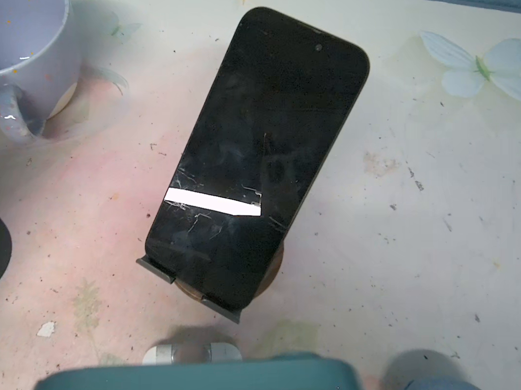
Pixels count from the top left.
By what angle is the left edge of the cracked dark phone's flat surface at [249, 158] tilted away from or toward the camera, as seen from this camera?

4 degrees away

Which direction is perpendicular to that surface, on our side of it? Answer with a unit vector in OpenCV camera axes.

(-0.03, 0.07, -1.00)

